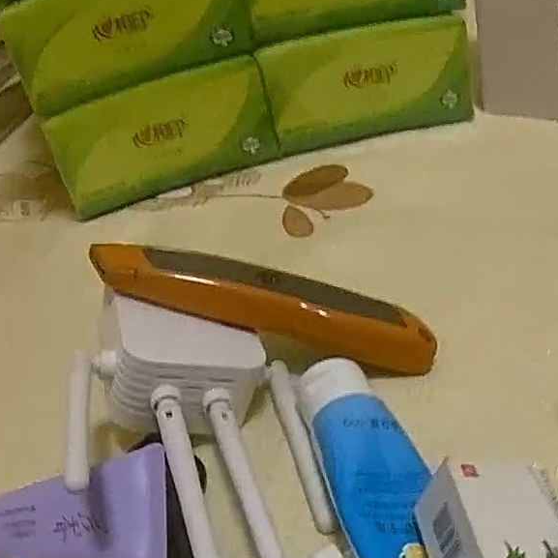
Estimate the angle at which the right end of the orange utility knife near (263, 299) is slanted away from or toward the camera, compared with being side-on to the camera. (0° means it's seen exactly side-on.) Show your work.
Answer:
Ends: right (437, 352); left (86, 258)
Axis, left to right (right, down, forward): [0.96, 0.29, -0.03]
Result: toward by 3 deg
